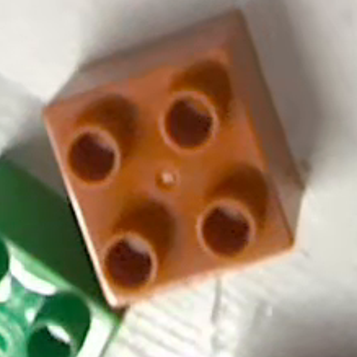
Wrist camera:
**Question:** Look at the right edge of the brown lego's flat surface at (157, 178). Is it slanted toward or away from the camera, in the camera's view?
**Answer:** toward

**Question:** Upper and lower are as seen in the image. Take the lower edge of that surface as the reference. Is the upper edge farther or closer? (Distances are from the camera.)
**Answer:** closer

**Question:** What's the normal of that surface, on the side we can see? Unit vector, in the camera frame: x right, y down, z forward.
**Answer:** x=-0.16, y=0.38, z=-0.91

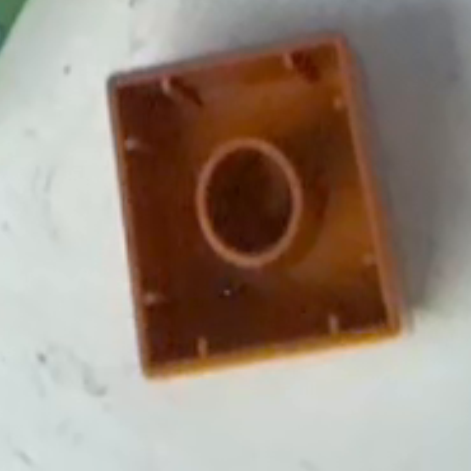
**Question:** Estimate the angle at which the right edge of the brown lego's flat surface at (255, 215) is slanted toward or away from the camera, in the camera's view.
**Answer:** toward by 7 degrees

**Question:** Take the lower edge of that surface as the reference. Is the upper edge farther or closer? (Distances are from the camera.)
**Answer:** farther

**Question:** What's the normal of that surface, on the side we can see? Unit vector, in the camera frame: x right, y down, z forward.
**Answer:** x=-0.13, y=-0.14, z=-0.98

